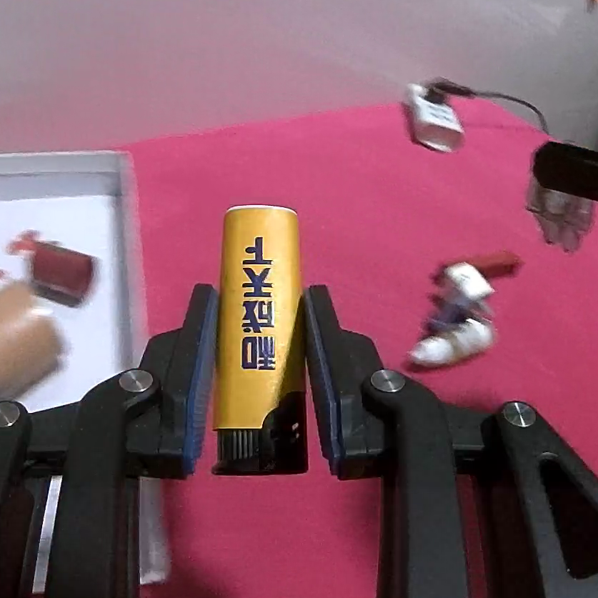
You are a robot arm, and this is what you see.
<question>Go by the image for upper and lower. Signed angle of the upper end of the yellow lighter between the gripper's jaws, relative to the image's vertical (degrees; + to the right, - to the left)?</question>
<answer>0</answer>
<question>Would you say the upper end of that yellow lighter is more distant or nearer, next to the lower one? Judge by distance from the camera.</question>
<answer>more distant</answer>
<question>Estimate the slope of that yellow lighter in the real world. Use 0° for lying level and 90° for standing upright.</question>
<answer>21 degrees</answer>
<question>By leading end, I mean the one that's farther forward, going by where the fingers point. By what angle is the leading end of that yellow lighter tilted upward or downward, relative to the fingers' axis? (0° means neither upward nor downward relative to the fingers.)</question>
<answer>upward by 42 degrees</answer>
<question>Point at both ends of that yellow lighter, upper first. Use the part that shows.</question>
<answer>(259,206) and (259,474)</answer>
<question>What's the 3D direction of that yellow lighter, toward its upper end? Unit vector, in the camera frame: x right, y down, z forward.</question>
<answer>(-0.04, -0.94, 0.34)</answer>
